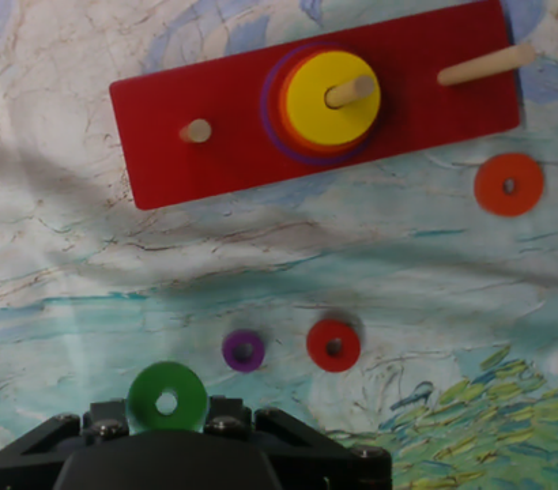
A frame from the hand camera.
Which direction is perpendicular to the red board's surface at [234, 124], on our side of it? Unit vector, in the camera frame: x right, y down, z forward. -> x=0.19, y=0.11, z=-0.98
